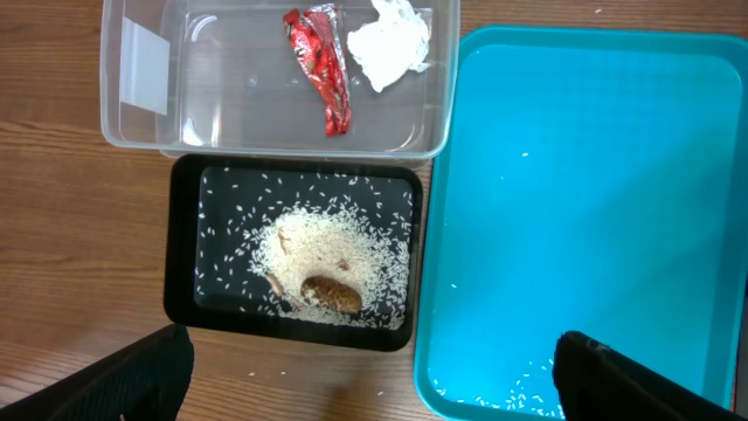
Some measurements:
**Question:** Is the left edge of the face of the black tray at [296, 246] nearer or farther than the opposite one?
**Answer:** Farther.

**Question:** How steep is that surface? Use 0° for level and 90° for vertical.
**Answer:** 0 degrees.

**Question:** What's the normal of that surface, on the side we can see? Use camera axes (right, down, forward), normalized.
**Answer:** [-0.13, 0.02, -0.99]

